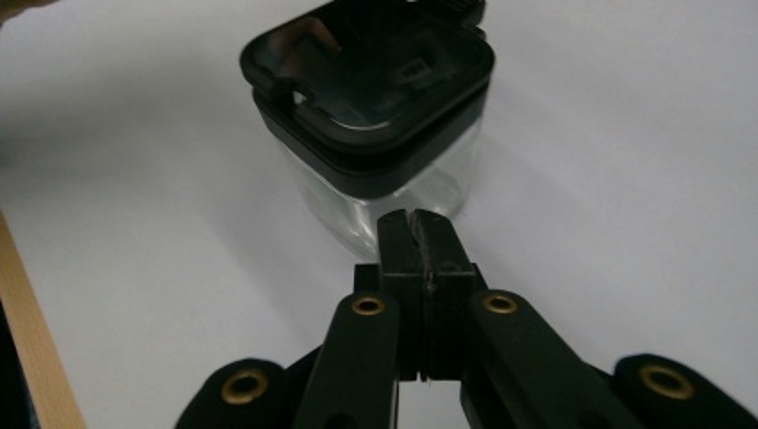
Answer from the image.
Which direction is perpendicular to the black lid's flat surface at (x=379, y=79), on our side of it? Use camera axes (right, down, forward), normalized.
x=-0.09, y=-0.56, z=-0.83
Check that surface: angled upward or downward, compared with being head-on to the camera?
Upward
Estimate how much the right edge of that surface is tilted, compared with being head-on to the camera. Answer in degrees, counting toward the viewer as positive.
8
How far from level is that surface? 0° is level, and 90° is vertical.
4°
